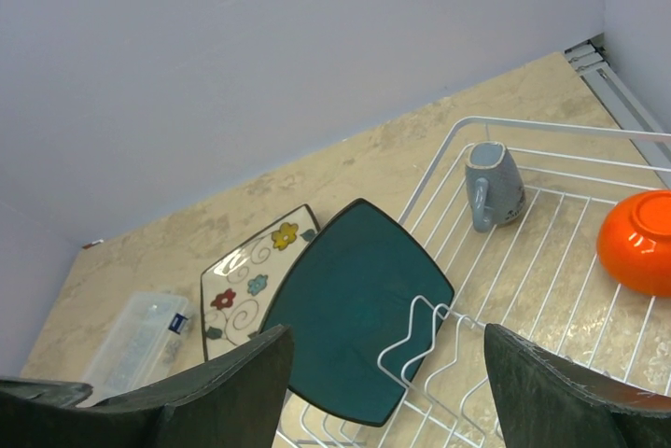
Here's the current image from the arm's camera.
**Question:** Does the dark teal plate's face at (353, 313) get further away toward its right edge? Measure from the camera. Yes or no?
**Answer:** Yes.

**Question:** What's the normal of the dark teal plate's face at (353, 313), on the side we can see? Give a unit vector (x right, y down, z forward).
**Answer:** [0.48, 0.02, -0.88]

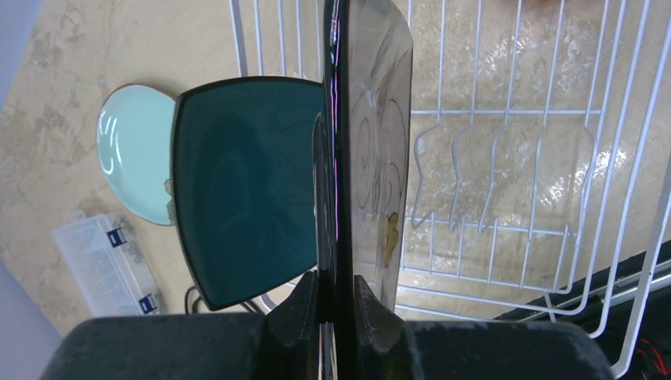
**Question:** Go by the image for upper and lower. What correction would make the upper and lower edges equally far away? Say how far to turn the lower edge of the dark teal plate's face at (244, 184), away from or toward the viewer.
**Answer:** Turn it 9 degrees toward the viewer.

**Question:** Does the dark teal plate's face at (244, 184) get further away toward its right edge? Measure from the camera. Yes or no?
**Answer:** Yes.

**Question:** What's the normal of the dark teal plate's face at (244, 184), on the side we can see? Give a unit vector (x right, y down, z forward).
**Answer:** [0.75, 0.15, -0.64]

